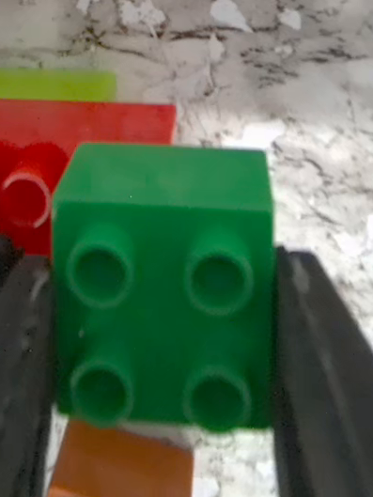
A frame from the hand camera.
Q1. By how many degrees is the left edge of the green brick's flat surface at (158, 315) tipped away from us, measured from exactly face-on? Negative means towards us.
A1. 8

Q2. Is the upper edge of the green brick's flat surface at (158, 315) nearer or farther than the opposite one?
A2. Nearer.

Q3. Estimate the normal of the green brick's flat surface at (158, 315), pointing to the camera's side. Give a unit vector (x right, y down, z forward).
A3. (-0.07, 0.43, -0.90)

